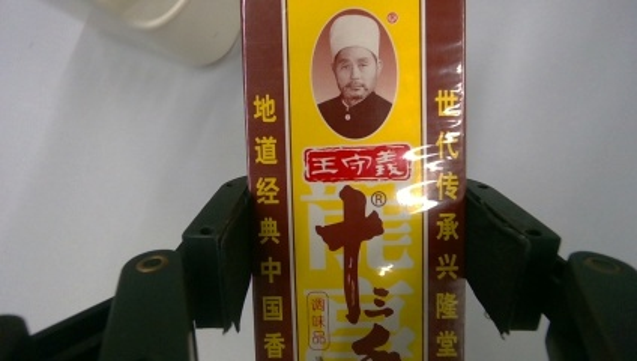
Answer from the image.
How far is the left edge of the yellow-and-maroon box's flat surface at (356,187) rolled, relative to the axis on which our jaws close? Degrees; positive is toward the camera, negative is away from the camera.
-2
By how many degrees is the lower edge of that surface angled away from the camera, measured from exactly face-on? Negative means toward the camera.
5
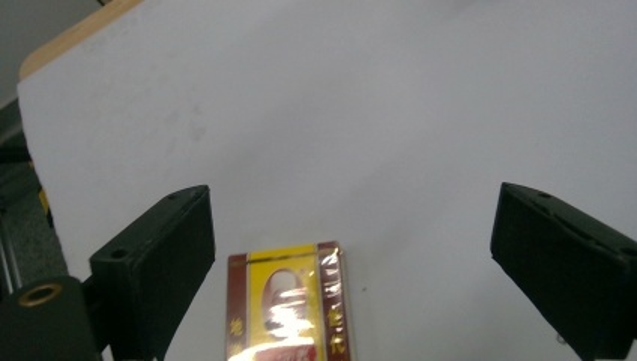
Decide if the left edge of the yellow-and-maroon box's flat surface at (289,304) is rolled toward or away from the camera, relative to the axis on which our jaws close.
Away
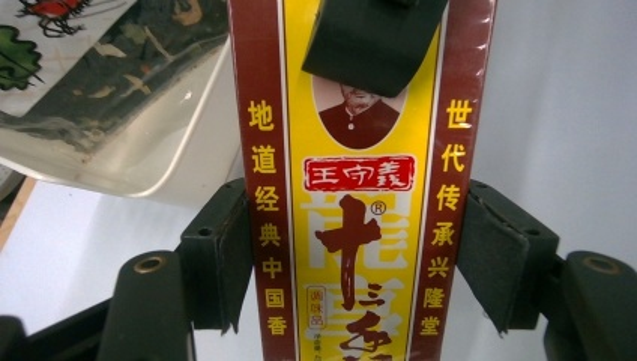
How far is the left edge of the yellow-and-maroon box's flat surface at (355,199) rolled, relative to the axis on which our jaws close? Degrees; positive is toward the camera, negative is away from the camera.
0
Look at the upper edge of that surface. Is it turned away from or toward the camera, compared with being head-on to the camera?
Toward
